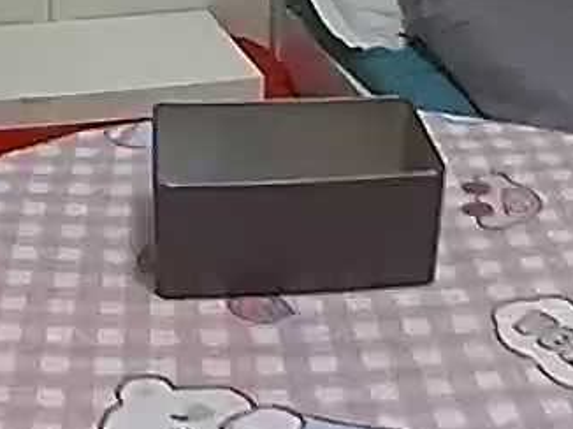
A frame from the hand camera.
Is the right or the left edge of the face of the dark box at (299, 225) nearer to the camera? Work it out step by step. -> Normal (right, down, forward): [0.13, 0.49, -0.86]
Result: the left edge
